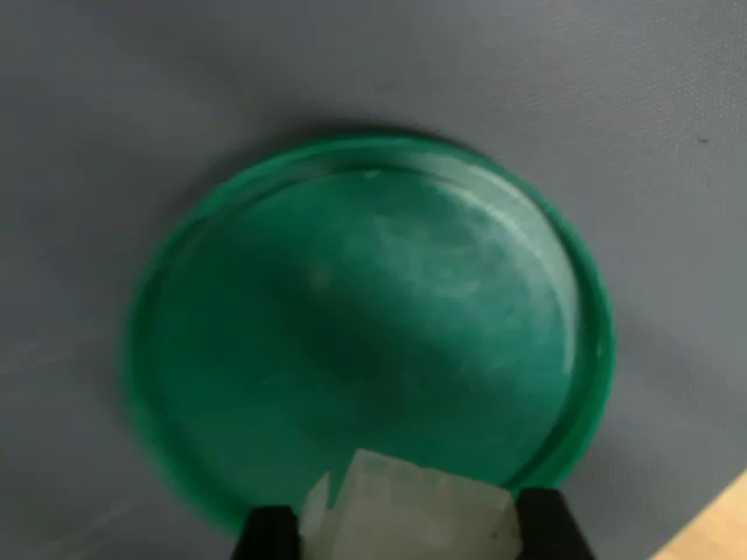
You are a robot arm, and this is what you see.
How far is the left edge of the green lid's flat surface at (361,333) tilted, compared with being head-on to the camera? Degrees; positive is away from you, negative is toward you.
0
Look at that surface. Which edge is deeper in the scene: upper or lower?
lower
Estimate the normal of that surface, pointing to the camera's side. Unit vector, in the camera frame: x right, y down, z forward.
x=0.02, y=0.37, z=-0.93
